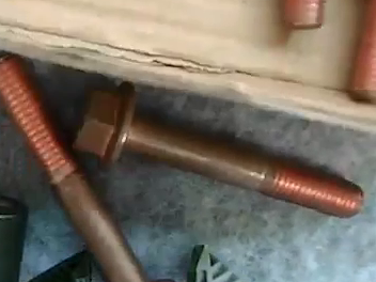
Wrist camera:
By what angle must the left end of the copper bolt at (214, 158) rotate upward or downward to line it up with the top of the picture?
Turn it 18 degrees downward.

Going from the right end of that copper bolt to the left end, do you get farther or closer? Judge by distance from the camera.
Closer.

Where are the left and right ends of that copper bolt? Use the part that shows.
(83, 115) and (361, 206)

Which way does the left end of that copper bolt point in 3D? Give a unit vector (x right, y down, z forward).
x=-0.87, y=-0.30, z=-0.39

